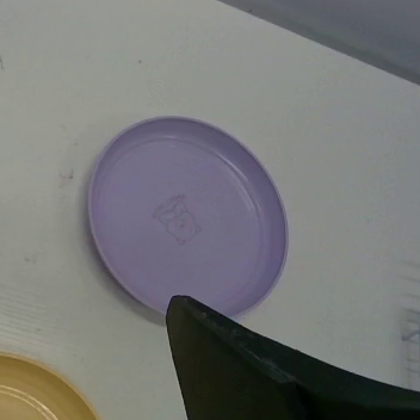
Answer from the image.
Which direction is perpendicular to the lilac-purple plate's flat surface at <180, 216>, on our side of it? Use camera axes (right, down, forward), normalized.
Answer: (0.50, -0.34, -0.80)
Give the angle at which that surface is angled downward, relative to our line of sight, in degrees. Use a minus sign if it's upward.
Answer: -21
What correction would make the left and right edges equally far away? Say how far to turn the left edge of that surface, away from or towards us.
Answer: turn it away from us by 28°
